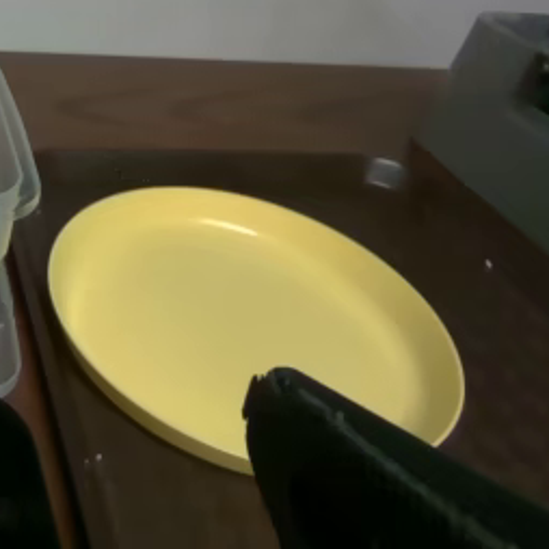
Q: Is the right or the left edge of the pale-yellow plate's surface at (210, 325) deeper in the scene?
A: Right.
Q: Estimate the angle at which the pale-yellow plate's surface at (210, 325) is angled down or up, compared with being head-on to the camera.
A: Up by 46 deg.
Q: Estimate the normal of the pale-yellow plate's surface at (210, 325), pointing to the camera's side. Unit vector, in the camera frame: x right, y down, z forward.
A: (0.33, -0.74, -0.59)
